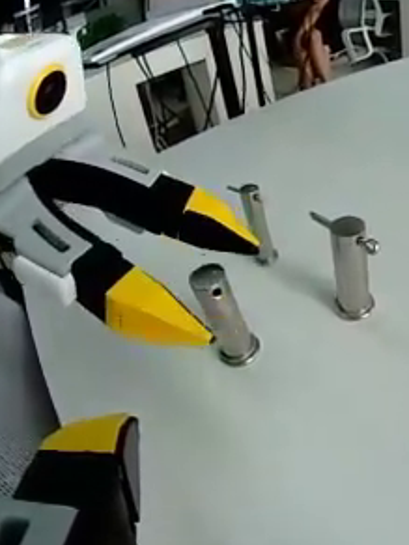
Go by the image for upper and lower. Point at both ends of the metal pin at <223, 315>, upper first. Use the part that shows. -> <202, 265> and <245, 364>
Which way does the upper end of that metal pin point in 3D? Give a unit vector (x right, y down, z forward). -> [-0.29, -0.72, -0.62]
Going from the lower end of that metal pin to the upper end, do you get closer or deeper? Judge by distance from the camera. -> Closer.
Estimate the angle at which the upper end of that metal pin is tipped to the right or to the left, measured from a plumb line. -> 0 degrees.
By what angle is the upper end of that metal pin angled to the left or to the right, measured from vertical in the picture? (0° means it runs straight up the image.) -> To the left by 23 degrees.
